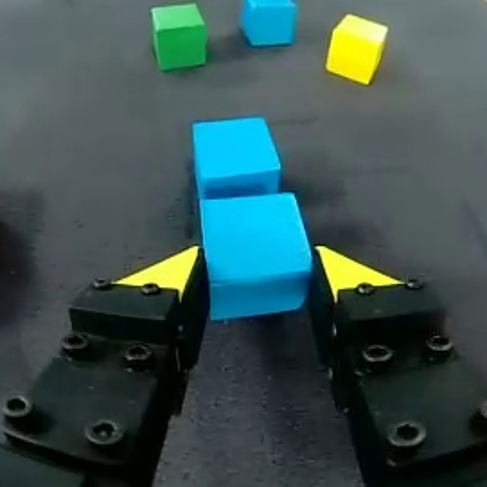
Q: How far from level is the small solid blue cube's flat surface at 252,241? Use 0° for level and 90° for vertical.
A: 3°
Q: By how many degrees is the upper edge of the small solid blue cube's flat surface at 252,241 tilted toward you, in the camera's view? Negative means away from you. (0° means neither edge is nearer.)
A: -32
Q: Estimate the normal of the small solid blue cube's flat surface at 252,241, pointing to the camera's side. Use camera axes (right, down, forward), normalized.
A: [0.01, -0.53, -0.85]
